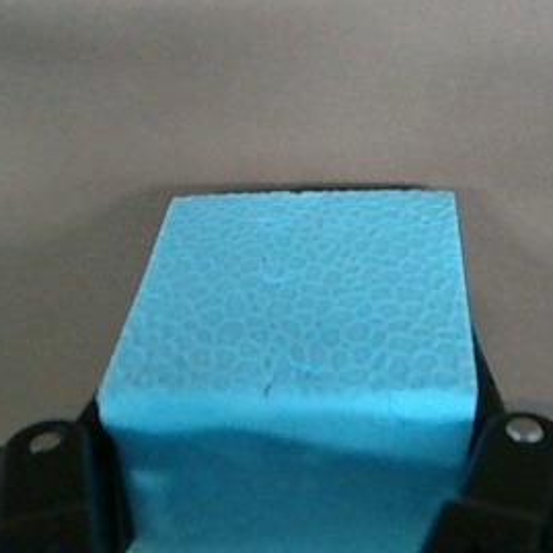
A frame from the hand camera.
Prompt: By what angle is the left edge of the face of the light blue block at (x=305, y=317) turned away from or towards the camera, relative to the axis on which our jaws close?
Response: 1 deg away

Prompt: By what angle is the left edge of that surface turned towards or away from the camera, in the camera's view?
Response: 5 deg away

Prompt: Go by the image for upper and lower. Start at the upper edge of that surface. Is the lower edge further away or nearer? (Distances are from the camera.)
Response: nearer

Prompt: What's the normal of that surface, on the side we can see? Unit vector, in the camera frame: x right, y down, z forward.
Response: x=-0.07, y=-0.81, z=-0.58

